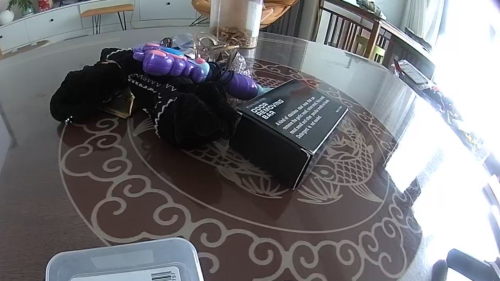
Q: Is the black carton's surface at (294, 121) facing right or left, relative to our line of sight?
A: right
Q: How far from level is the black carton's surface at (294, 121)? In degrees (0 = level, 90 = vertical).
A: 1 deg
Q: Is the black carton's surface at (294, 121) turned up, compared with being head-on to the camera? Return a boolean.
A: true
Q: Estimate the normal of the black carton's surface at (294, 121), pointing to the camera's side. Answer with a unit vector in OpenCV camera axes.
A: (0.24, -0.77, -0.60)
